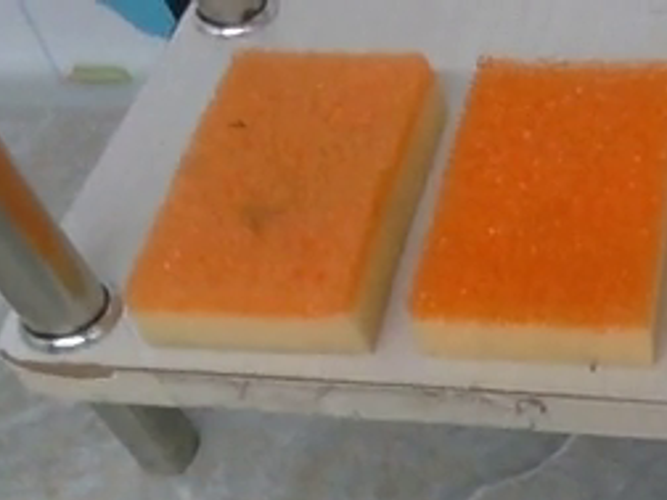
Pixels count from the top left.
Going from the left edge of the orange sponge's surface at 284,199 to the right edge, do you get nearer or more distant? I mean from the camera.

nearer

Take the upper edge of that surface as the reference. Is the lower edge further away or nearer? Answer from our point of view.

nearer

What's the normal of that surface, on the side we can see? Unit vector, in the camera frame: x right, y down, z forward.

[-0.25, -0.73, -0.64]

